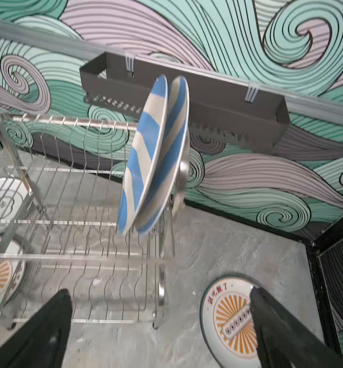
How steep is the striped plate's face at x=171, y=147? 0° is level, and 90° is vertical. 69°
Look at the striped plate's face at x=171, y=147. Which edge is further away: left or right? the left edge
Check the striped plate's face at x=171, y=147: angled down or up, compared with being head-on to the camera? up
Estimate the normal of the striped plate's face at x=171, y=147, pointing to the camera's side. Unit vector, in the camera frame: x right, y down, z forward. x=-0.87, y=-0.28, z=-0.40
